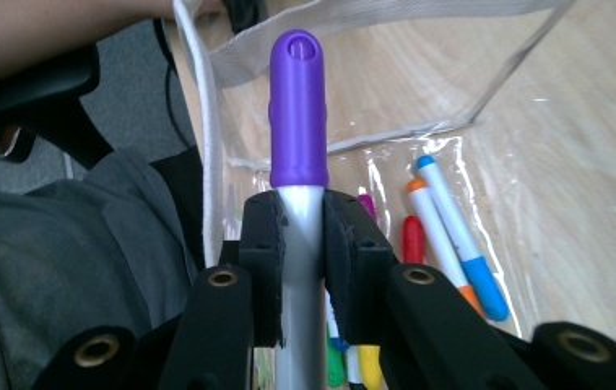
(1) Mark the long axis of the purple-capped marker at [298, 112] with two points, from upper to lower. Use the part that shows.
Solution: [294, 29] and [301, 187]
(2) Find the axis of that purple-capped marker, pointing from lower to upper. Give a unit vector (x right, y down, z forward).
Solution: x=-0.04, y=-1.00, z=0.05
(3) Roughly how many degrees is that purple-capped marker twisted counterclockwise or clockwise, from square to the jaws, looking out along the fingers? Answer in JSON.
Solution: {"direction": "counterclockwise", "degrees": 3}
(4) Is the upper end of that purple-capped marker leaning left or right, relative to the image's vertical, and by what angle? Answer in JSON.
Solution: {"direction": "left", "degrees": 2}
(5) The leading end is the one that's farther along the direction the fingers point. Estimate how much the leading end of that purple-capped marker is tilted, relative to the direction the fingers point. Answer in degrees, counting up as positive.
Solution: 69
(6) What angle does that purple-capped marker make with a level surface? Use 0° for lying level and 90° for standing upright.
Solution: 11 degrees
